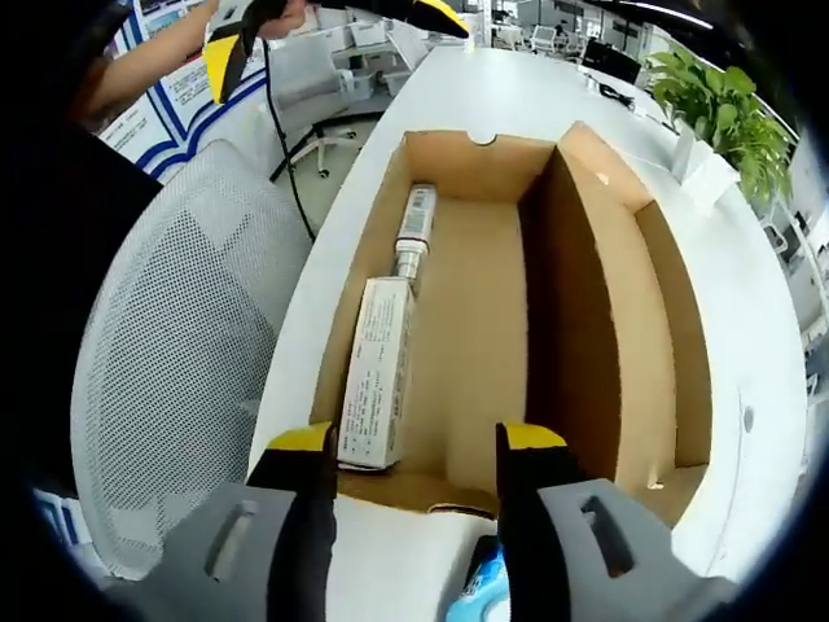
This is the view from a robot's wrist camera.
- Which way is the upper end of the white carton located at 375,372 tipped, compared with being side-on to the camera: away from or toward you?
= away
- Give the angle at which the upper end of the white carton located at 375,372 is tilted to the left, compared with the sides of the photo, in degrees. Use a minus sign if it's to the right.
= -7
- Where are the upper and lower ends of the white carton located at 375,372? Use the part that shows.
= 388,276 and 365,468
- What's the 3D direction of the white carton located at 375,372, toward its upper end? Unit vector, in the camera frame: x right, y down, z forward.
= (0.08, -0.91, 0.41)
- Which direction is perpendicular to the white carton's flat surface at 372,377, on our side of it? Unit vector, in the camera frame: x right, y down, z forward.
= (-0.07, -0.44, -0.90)
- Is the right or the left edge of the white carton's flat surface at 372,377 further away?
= left
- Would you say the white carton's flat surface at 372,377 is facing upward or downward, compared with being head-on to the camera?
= up
